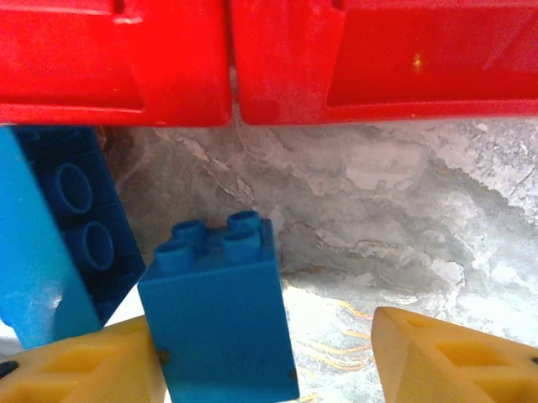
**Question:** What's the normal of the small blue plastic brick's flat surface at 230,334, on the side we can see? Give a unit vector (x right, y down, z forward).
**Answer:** x=0.03, y=0.25, z=-0.97

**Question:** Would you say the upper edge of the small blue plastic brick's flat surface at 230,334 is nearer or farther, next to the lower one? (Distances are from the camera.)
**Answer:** Nearer

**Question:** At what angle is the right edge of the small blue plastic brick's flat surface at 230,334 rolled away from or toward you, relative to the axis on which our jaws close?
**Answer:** 2° away from me

